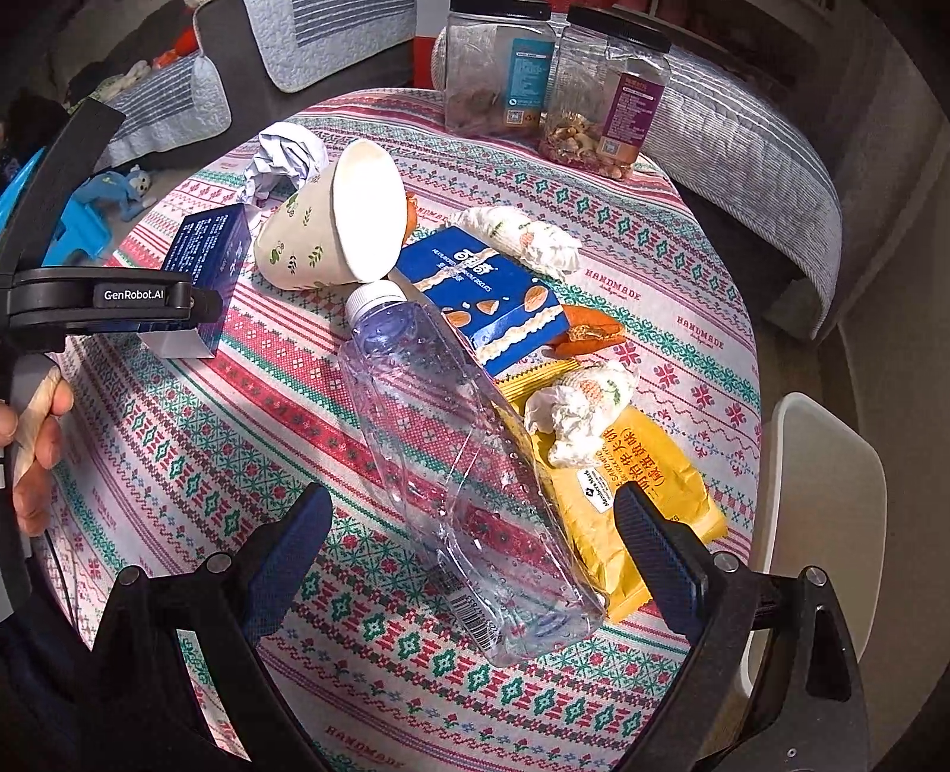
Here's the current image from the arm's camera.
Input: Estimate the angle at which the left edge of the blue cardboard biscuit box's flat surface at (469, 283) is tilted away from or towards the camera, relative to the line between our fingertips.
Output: away by 4 degrees
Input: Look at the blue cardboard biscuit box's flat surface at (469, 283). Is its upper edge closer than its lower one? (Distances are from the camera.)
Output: no
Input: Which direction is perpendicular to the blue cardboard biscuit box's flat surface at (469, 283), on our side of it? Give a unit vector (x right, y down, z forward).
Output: x=-0.07, y=-0.57, z=-0.82
